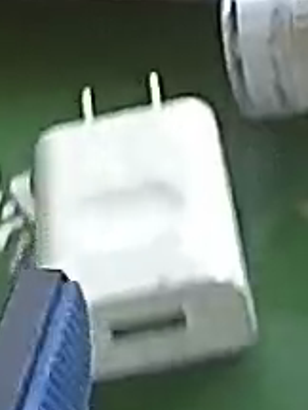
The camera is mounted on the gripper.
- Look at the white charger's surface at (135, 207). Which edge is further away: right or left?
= left
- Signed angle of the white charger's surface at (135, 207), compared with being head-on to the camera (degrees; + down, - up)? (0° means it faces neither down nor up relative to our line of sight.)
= -40
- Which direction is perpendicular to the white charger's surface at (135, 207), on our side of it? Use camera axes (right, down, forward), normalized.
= [-0.21, -0.62, -0.75]
